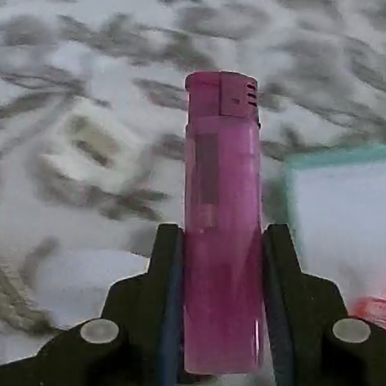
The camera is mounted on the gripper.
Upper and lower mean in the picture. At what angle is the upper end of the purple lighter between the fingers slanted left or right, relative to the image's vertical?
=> left by 1 deg
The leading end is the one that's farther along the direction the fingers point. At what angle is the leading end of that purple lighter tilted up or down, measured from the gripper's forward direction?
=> up by 54 deg
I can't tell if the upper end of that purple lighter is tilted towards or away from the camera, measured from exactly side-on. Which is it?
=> away from the camera
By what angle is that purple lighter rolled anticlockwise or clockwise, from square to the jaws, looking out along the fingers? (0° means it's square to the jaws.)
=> anticlockwise by 1 deg
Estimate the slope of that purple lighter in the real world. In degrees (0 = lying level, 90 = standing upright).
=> 16 deg
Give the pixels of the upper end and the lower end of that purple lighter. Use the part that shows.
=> [220, 71] and [225, 374]
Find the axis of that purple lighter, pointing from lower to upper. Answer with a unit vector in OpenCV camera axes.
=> x=0.00, y=-0.98, z=0.20
